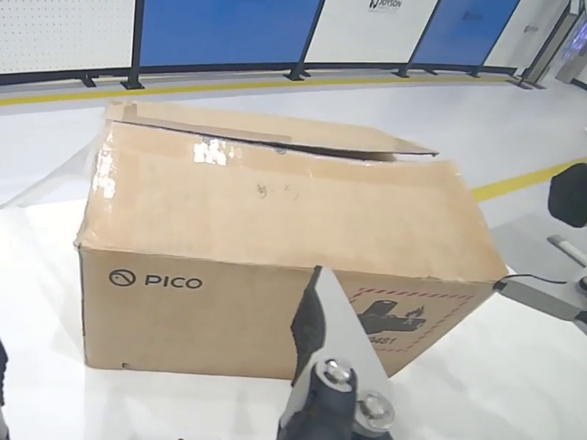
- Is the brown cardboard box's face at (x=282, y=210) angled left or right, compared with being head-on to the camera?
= Right
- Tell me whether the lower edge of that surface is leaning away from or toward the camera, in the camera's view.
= Toward
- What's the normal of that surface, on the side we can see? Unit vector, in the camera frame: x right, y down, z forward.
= [0.40, -0.60, -0.69]
